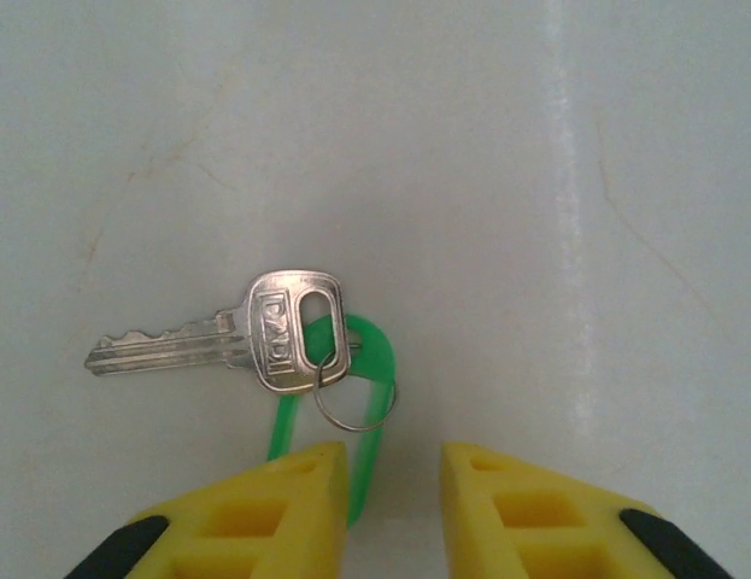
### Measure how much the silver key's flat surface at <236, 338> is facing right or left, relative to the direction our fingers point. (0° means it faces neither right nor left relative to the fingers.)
Right by 5 degrees.

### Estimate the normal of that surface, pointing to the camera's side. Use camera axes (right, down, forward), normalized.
x=0.04, y=0.07, z=-1.00

